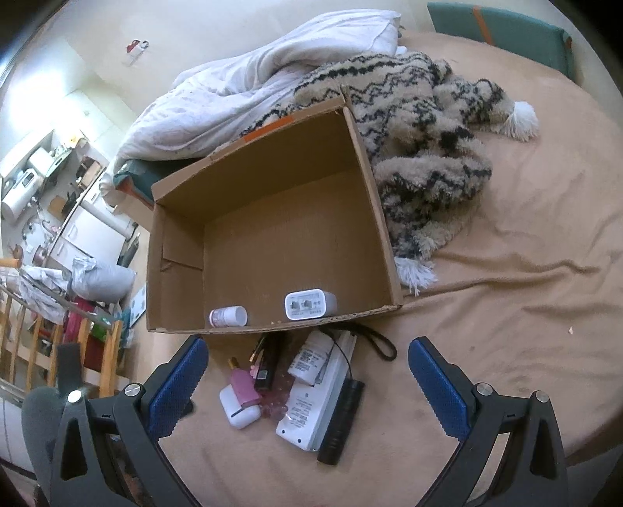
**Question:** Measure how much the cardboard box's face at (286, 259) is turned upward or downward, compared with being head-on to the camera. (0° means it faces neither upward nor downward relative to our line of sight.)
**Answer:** Up by 16 deg

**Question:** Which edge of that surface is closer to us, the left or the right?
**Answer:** Right

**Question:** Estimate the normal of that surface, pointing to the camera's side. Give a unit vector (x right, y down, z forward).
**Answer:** [-0.40, -0.26, -0.88]

